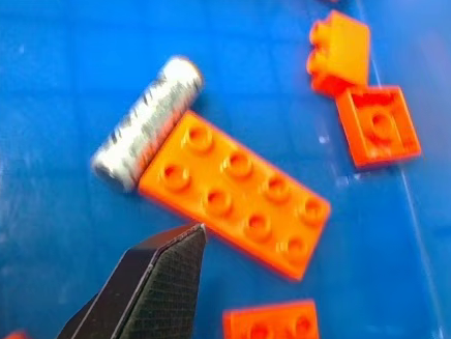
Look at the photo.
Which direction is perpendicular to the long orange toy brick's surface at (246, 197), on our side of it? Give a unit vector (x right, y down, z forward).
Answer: x=0.28, y=-0.26, z=-0.92
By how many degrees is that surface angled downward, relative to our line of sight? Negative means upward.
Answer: -12
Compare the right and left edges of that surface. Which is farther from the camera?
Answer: The right edge.
